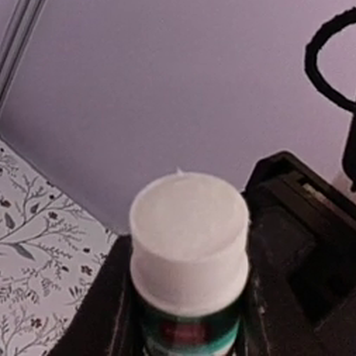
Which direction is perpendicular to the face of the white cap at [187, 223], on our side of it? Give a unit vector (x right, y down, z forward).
[-0.10, -0.59, -0.80]
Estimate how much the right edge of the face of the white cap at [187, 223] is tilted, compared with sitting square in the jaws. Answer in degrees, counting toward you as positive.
4
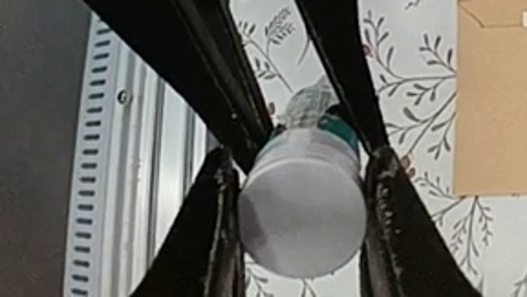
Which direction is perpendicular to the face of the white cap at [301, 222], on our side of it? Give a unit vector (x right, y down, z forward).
[-0.16, 0.29, -0.94]
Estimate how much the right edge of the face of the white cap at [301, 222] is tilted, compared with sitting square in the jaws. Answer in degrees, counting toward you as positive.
6
